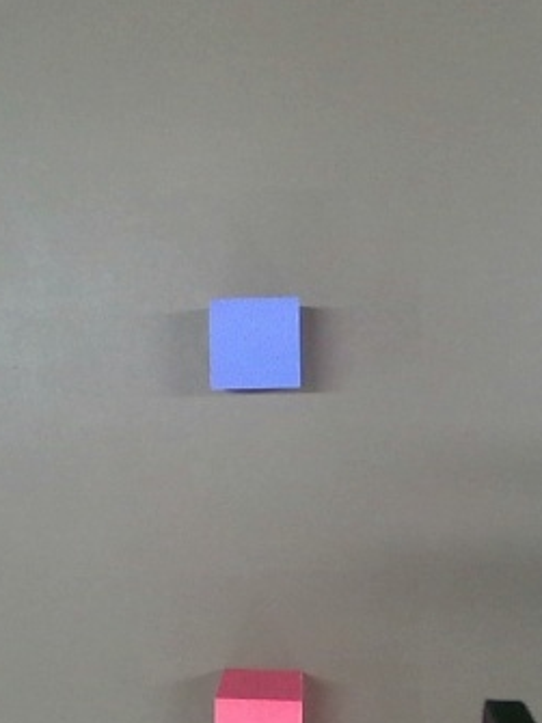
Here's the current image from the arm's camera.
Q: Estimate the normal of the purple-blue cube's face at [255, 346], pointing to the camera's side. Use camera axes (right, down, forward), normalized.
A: x=-0.03, y=-0.04, z=-1.00
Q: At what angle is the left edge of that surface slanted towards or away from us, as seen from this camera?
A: 3 deg away
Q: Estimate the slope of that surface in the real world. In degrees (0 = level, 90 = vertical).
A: 1 deg
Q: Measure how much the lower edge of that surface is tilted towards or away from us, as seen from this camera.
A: 3 deg towards
